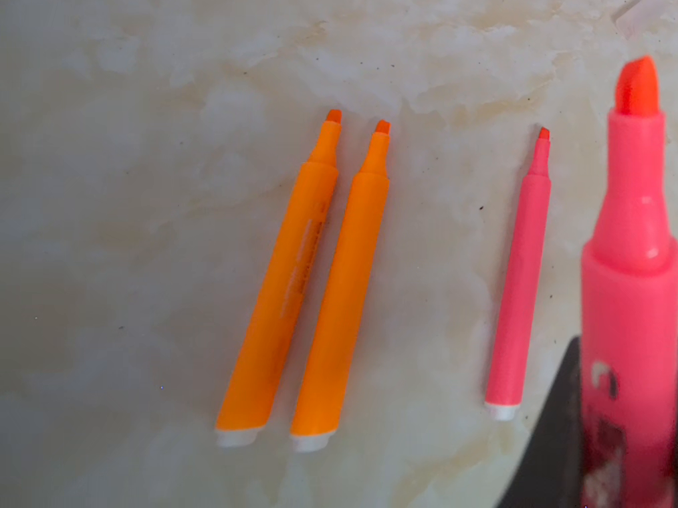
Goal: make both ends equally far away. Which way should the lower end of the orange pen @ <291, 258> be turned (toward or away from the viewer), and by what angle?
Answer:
turn it 4 degrees away from the viewer
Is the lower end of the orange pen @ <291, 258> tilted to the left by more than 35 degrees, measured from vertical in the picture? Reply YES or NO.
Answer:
NO
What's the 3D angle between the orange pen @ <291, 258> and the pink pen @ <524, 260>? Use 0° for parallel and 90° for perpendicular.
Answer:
3 degrees
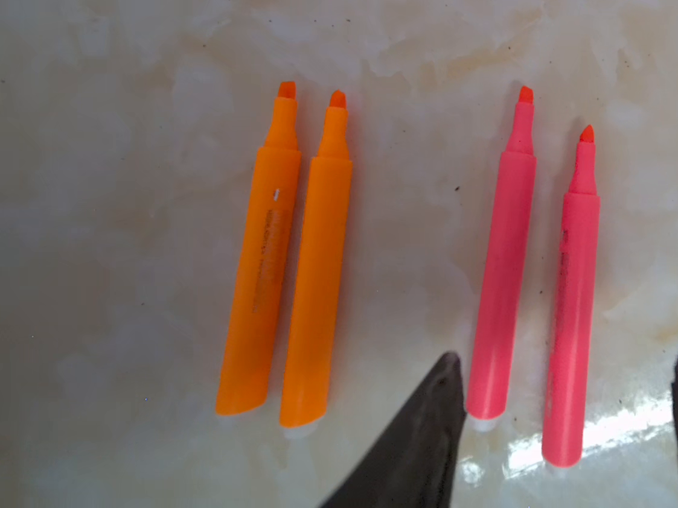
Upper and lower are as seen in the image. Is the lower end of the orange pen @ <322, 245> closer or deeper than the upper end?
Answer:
deeper
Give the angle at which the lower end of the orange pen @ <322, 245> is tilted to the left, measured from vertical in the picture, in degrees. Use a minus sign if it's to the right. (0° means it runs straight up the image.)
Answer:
7
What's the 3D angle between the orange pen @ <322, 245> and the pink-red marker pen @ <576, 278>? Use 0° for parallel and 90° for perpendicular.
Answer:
2 degrees
